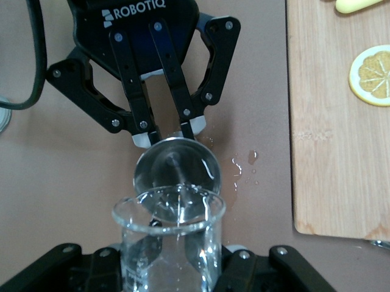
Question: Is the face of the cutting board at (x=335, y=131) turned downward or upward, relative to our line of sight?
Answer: upward

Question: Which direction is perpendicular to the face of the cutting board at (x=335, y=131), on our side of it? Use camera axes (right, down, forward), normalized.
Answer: (-0.31, -0.20, -0.93)

